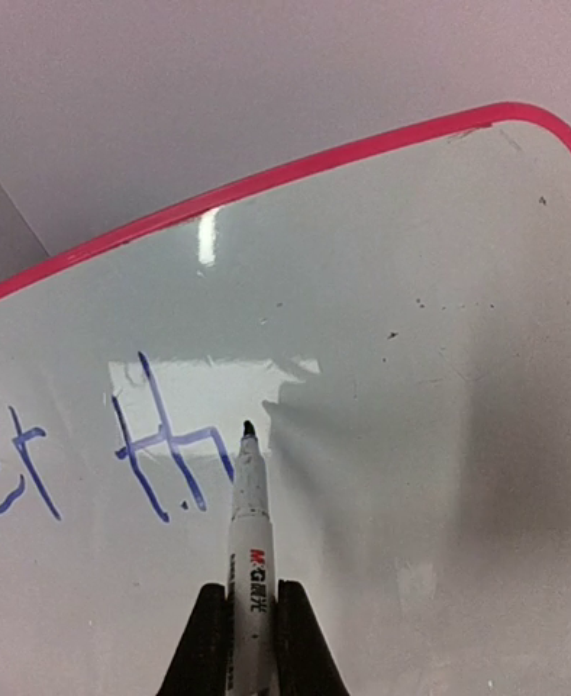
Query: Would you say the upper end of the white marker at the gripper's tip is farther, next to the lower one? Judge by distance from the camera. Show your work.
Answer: Ends: upper x=249, y=421; lower x=253, y=695
Axis, lower to upper (right, down, forward): (-0.07, -0.38, 0.92)
Result: Yes.
